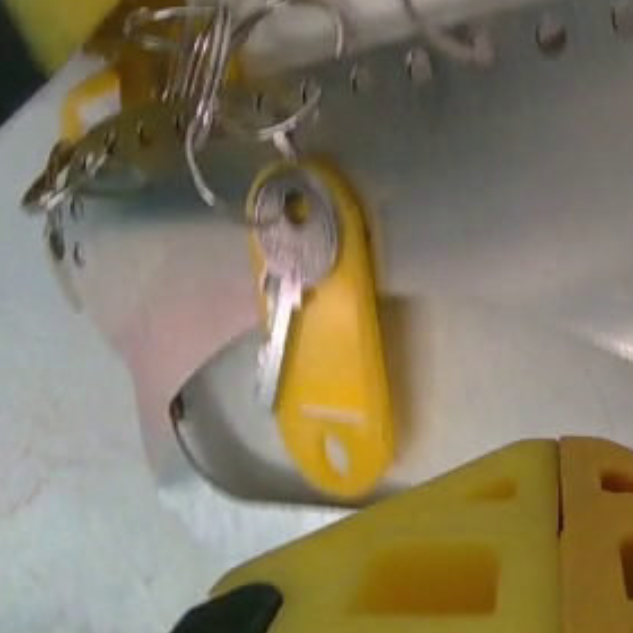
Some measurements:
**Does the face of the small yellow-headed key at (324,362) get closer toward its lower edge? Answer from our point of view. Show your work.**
Normal (right, down, forward): x=-0.67, y=0.28, z=-0.69
Result: No.

